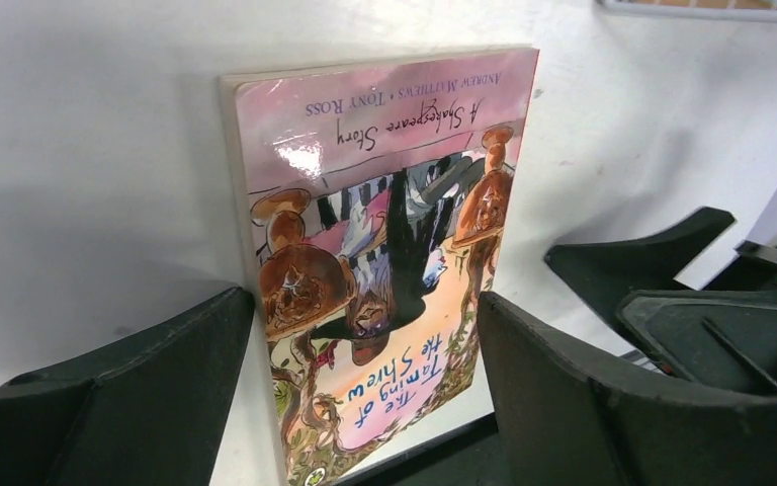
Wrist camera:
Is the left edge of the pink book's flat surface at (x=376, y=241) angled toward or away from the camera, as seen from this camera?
toward
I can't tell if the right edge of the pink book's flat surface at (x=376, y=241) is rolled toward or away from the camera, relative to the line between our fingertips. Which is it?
away
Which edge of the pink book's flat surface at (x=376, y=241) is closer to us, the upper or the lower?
upper
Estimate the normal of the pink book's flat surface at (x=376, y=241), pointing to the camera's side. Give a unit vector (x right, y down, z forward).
[0.62, 0.42, -0.66]
